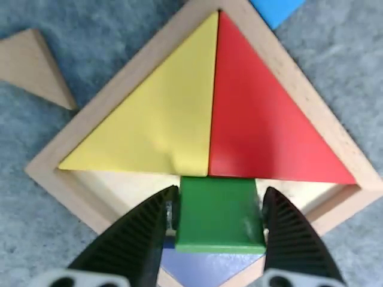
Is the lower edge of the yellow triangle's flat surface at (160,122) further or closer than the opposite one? further
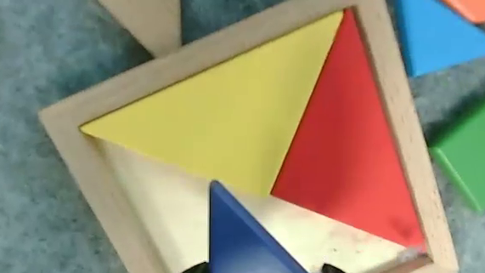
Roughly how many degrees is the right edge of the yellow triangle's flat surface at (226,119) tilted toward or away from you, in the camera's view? away from me by 1 degree
